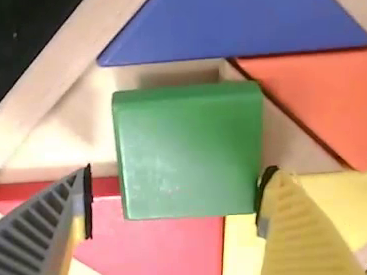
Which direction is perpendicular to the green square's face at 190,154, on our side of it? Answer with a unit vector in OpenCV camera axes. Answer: x=0.13, y=0.48, z=-0.87
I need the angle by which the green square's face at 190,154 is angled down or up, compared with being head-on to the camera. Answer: 31 degrees down.
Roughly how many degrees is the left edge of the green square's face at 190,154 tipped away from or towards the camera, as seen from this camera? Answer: 10 degrees towards the camera.
